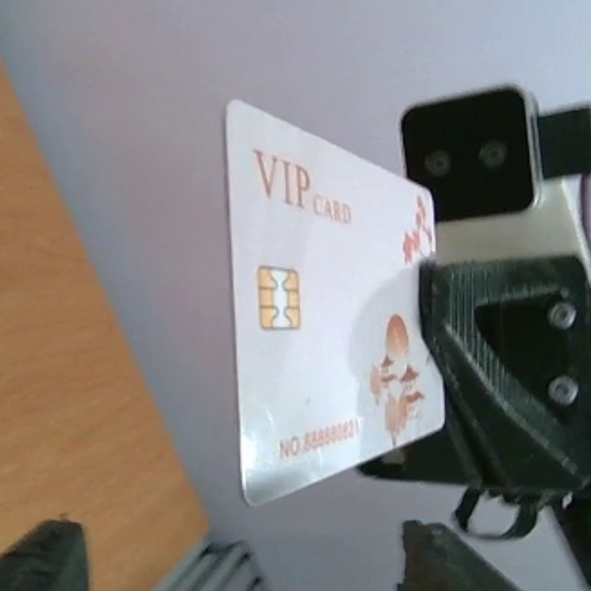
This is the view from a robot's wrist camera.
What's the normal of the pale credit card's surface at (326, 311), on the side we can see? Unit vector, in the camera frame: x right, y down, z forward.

x=0.88, y=-0.07, z=-0.48

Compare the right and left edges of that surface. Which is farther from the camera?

the right edge

